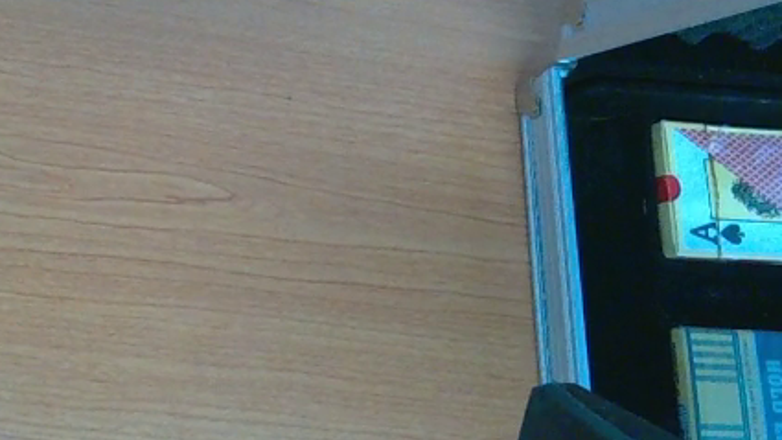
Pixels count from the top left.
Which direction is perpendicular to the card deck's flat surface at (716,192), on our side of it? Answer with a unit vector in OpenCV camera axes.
[0.36, -0.13, -0.92]

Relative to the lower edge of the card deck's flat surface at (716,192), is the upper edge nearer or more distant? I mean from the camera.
More distant.

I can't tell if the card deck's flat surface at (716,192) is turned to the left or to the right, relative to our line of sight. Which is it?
Right.

